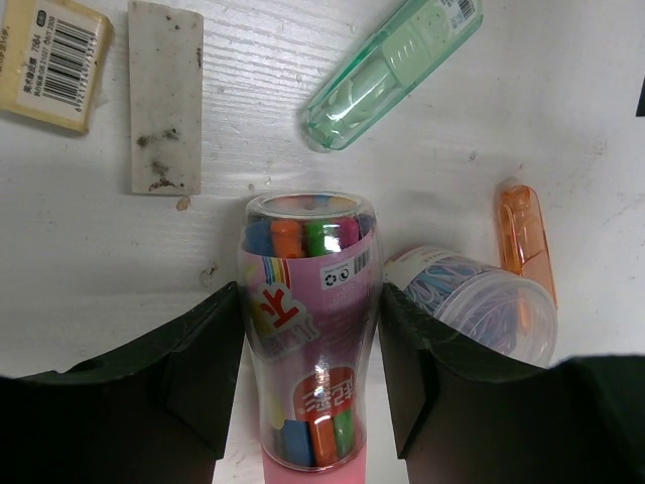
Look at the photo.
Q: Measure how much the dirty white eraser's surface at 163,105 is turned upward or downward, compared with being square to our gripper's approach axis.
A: Upward by 36°.
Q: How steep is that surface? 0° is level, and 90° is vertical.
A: 1°.
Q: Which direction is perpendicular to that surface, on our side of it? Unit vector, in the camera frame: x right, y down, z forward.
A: [0.38, 0.22, -0.90]
